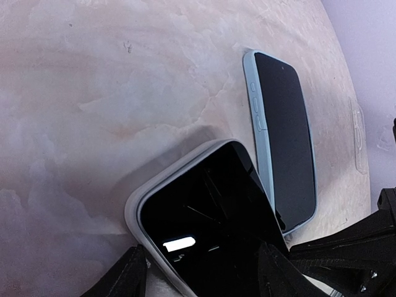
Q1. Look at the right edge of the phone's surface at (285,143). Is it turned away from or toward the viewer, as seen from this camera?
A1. Away.

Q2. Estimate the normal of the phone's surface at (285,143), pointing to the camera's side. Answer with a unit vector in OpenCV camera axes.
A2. (0.57, -0.13, -0.81)

